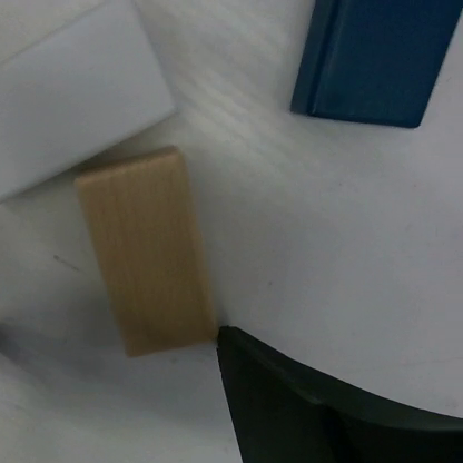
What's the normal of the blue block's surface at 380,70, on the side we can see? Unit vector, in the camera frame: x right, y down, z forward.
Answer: (0.20, 0.33, -0.92)
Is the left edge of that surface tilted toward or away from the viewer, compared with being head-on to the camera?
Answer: Toward
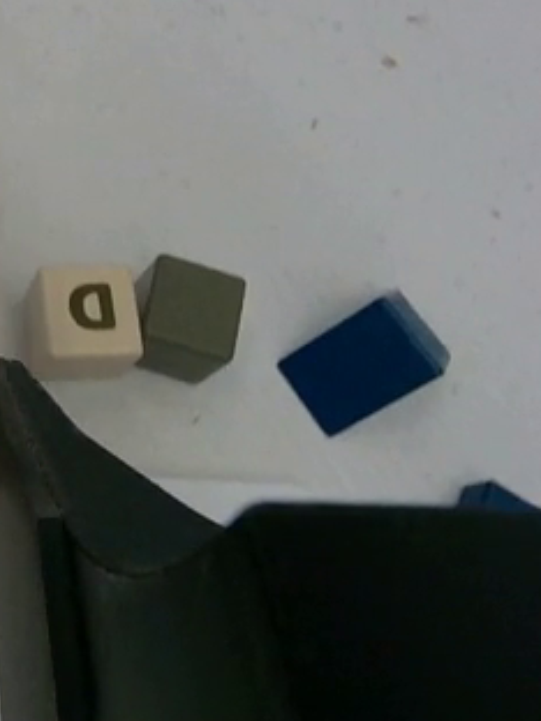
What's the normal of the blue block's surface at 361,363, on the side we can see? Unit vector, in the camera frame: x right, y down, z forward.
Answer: (-0.20, 0.14, -0.97)
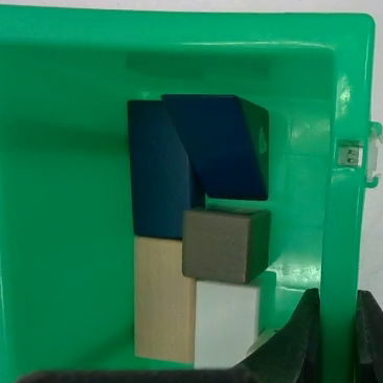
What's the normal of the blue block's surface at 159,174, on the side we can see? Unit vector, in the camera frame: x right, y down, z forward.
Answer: (-0.31, 0.14, -0.94)
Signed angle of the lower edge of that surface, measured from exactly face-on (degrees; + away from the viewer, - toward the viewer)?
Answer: 7
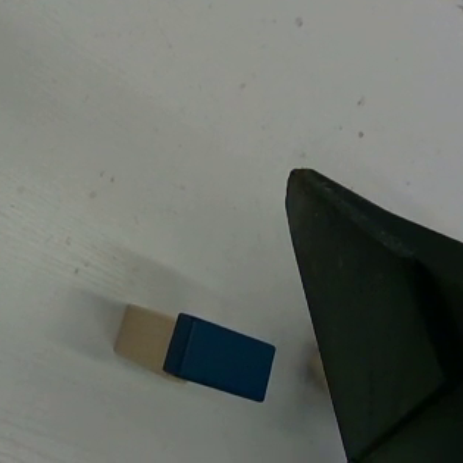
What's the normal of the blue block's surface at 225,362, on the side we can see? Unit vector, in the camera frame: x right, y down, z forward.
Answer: (0.65, 0.13, -0.75)
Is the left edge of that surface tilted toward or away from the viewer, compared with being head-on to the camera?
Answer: Toward
